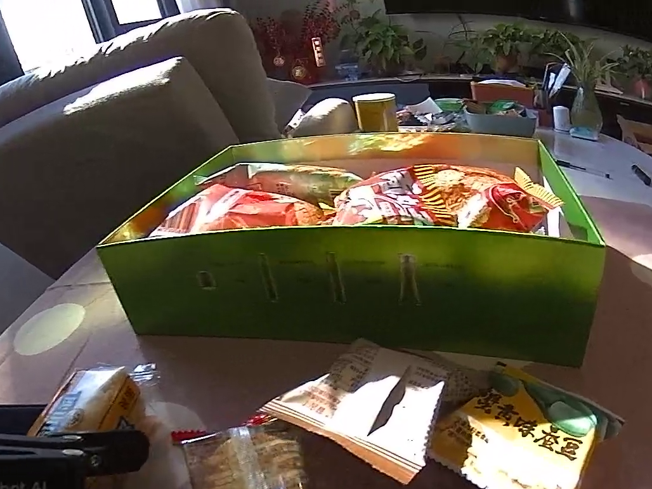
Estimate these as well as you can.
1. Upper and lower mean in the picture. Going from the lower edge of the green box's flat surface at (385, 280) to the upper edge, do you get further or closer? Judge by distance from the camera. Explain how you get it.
Normal (right, down, forward): x=-0.25, y=0.43, z=-0.87
Result: closer
